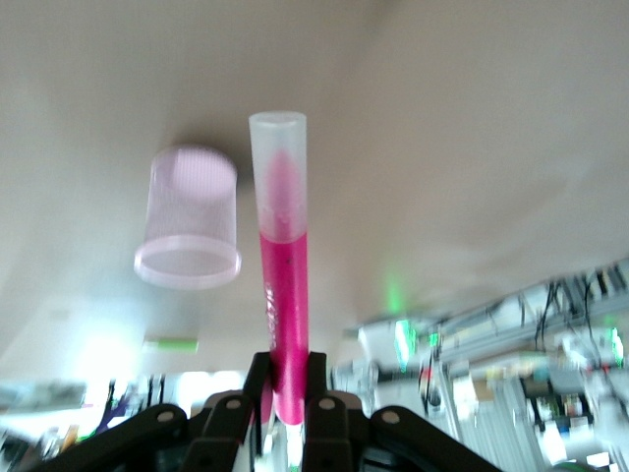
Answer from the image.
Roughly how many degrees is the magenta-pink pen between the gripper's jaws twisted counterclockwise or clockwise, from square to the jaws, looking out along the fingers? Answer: 0°.
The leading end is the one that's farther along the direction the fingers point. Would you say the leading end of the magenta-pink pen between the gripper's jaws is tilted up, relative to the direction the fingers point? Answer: No.
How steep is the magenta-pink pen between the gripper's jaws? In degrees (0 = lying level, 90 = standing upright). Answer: 32°.
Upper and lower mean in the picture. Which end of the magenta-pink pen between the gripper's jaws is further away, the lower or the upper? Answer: Lower.
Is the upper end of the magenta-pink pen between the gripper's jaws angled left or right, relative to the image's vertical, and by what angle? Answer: Left by 3°.
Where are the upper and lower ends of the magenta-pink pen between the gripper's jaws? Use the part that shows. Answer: (277, 111) and (293, 424)
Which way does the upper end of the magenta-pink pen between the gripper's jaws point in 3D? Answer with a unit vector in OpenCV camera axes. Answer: x=0.00, y=-0.87, z=-0.50
